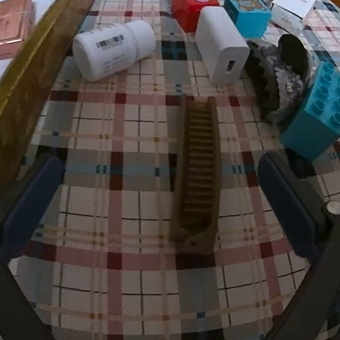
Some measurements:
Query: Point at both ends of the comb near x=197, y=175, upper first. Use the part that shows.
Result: x=199, y=96 and x=193, y=254
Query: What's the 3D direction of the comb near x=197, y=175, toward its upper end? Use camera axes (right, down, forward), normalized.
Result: x=0.08, y=-0.92, z=0.39
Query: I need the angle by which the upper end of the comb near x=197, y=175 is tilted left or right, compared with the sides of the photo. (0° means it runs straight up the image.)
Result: Right by 2 deg
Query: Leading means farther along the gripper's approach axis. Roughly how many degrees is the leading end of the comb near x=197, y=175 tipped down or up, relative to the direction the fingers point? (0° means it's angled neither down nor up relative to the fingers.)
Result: Up by 33 deg
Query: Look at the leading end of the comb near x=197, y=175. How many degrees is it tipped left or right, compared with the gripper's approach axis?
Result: Right by 7 deg
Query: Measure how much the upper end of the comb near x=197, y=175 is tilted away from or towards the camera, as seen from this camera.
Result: Away by 24 deg
